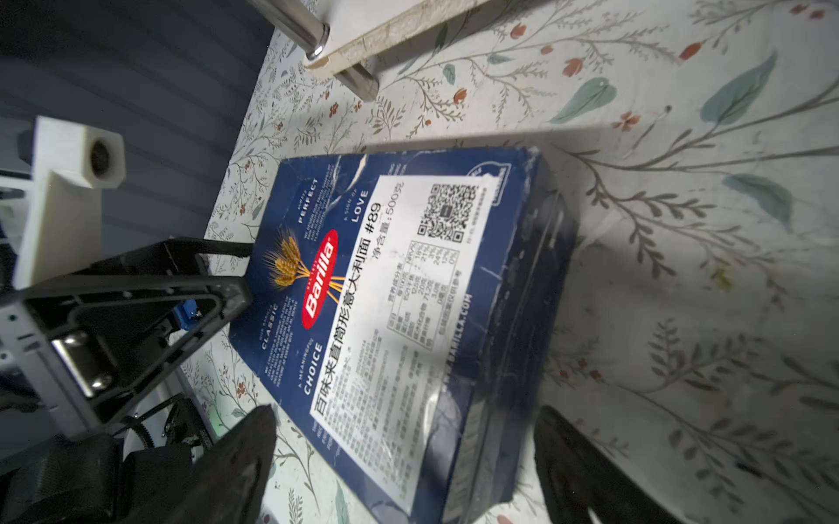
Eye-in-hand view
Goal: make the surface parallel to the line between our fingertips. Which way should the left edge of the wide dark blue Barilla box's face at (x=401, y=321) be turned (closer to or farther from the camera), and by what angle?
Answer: Turn it 38° closer to the camera.
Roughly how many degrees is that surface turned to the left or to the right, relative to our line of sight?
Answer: 38° to the left.
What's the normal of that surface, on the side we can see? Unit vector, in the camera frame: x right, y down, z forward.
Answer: x=-0.57, y=-0.22, z=-0.79
